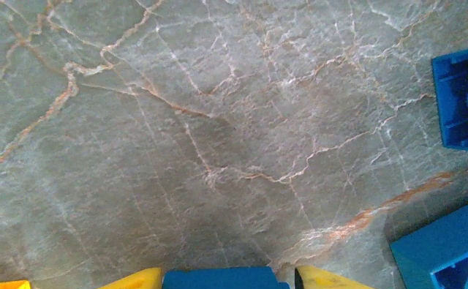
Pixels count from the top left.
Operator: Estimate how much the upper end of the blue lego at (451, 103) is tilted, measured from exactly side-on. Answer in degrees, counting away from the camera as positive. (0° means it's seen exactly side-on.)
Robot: -11
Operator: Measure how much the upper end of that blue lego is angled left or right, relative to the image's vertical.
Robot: 8° left.
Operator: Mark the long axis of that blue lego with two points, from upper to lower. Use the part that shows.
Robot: (444, 54) and (458, 150)
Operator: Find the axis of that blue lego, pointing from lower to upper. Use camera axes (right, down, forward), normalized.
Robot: (-0.32, -0.94, -0.14)
